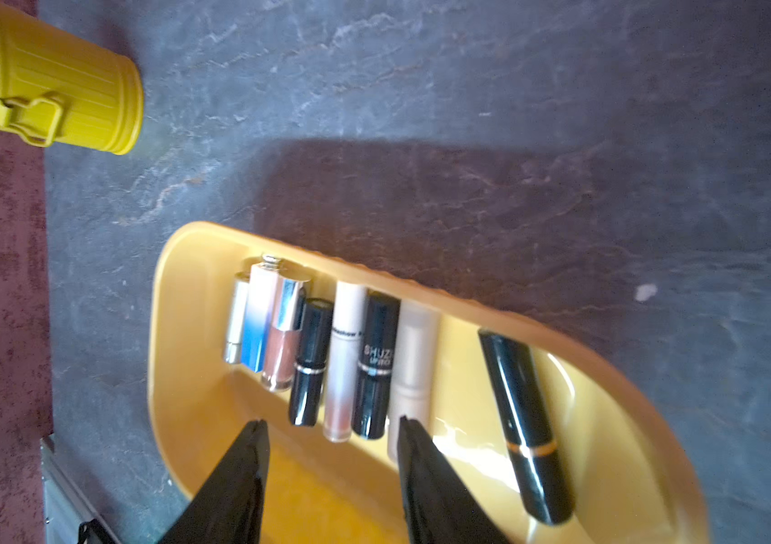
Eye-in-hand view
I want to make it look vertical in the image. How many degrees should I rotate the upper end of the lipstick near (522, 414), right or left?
turn it right by 16 deg
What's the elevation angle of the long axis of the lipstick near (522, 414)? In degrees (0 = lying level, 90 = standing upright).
1 deg
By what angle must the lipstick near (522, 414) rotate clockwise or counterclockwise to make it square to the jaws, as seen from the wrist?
turn it clockwise by 18 deg
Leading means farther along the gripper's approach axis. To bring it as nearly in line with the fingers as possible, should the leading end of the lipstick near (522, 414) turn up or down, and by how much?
turn it down by 60 deg
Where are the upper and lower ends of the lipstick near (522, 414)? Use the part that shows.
(498, 326) and (554, 525)
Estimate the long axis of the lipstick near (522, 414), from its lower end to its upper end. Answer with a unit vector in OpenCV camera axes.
(-0.27, -0.96, -0.01)
